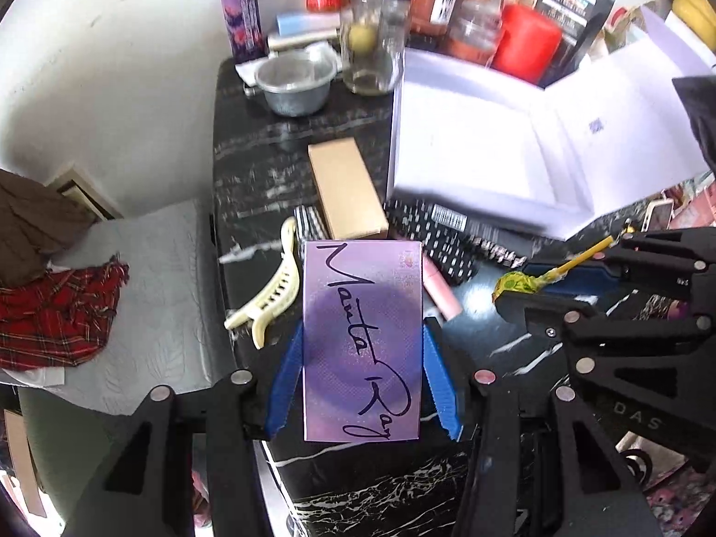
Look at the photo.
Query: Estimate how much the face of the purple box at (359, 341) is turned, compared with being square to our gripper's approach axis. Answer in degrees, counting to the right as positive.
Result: 1
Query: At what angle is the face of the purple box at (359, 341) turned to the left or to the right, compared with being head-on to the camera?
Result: to the right by 1°
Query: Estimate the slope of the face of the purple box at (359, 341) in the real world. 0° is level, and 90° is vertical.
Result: 11°
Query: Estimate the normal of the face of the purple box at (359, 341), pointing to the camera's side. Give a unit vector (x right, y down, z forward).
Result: [0.02, -0.13, -0.99]
